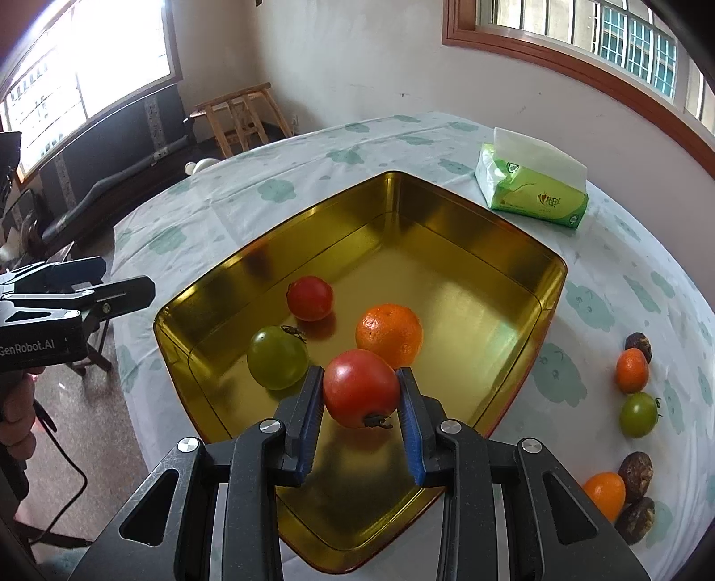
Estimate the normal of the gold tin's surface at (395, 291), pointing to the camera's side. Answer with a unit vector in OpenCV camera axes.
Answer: x=-0.02, y=-0.62, z=-0.78
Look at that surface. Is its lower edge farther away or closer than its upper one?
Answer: Closer.
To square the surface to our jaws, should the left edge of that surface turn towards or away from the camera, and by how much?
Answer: Turn it 1° towards the camera.
